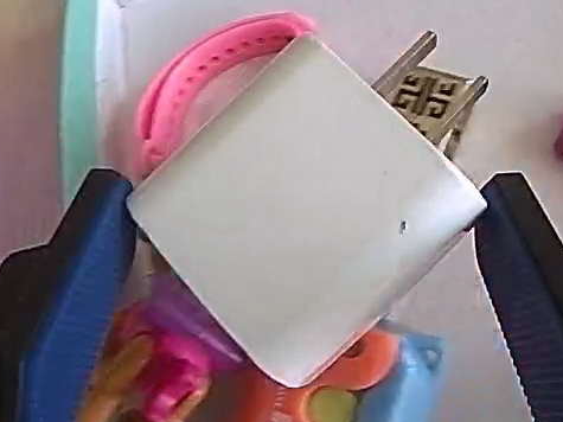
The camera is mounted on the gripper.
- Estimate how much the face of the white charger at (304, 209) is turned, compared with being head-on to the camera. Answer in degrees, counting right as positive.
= -8
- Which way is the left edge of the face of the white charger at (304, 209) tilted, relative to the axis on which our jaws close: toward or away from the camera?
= away
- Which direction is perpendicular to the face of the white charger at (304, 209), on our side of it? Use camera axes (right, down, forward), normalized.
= x=-0.17, y=-0.05, z=-0.98
